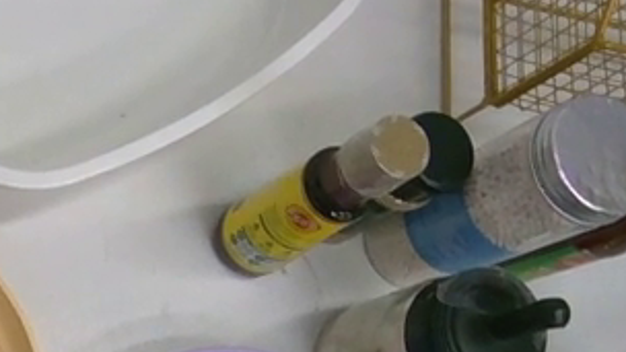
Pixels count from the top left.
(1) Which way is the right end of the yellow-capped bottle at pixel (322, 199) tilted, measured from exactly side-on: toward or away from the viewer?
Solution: toward
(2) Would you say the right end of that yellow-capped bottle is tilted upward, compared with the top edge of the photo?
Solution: yep
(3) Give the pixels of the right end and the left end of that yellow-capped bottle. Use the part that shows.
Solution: (428, 138) and (224, 255)
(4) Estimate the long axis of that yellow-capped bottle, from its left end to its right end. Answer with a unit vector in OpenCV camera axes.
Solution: [0.55, -0.34, -0.76]
